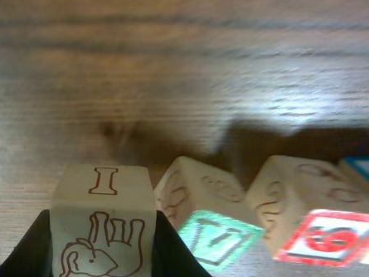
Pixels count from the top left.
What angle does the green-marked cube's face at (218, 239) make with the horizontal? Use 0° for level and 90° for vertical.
10 degrees
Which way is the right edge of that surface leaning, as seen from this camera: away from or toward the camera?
away from the camera
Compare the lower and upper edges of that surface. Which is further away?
the lower edge
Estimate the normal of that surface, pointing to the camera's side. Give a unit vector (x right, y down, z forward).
x=0.24, y=0.40, z=-0.88
